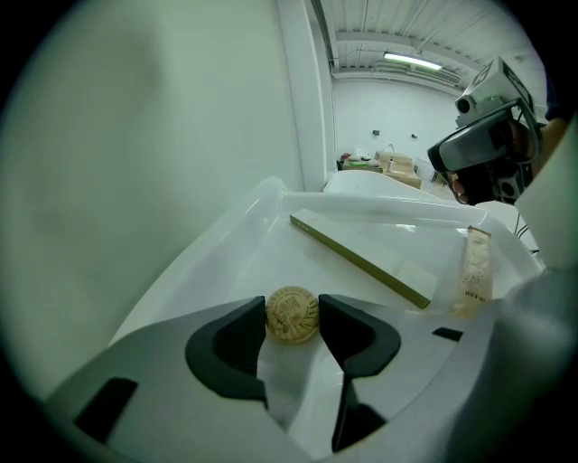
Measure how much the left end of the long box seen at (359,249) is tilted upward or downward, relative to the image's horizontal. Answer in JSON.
{"direction": "up", "degrees": 32}
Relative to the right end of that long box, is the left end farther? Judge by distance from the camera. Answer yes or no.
Yes
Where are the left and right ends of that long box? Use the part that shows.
(292,210) and (432,297)
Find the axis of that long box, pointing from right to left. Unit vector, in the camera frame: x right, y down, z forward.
x=-0.55, y=-0.43, z=0.72
